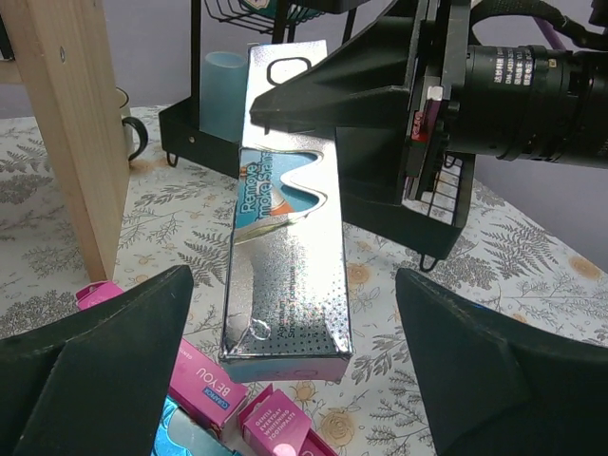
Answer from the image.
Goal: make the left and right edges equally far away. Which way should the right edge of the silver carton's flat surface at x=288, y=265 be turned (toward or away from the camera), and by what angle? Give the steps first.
Normal (right, down, forward): (-0.07, -0.56, -0.82)
Result: Turn it away from the camera by 7°.
